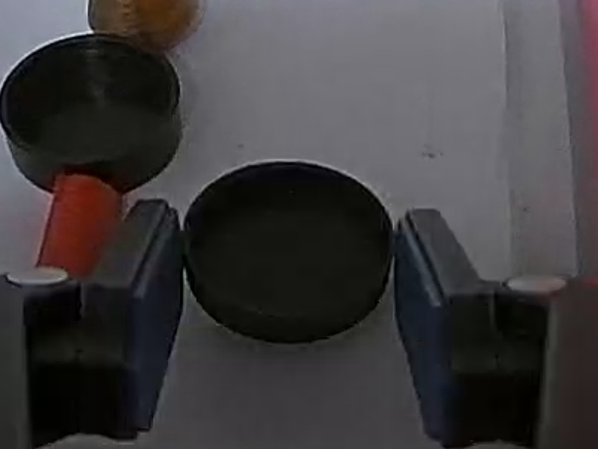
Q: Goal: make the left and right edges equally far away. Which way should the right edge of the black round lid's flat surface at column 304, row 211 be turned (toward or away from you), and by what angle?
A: Turn it 3 degrees away from me
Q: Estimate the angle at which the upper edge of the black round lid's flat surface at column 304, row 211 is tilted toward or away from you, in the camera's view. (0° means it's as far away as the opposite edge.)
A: 6 degrees away from me
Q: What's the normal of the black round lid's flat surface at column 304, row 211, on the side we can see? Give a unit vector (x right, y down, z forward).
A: [-0.06, -0.10, -0.99]
